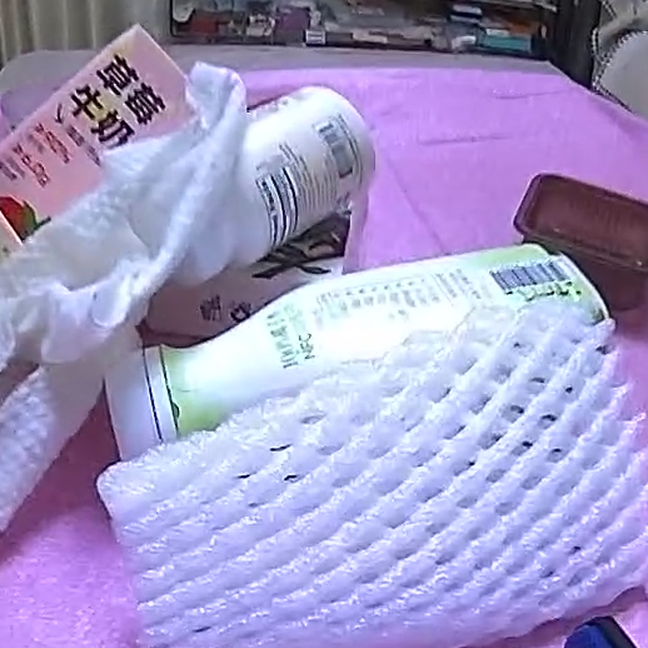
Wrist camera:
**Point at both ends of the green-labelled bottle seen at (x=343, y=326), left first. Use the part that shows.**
(x=104, y=416) and (x=582, y=240)

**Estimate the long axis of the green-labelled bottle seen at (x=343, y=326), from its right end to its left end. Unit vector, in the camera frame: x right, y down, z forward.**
x=-0.91, y=0.34, z=-0.23

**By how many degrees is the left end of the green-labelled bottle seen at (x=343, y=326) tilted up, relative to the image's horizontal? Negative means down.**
-20

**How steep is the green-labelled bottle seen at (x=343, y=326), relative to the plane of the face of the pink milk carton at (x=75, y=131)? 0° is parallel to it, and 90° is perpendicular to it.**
13 deg.

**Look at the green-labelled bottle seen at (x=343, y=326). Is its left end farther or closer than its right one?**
Closer.

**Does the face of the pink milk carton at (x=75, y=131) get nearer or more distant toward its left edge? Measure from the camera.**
Nearer.

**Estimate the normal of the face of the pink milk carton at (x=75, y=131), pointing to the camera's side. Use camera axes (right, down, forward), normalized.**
x=0.48, y=0.05, z=-0.88

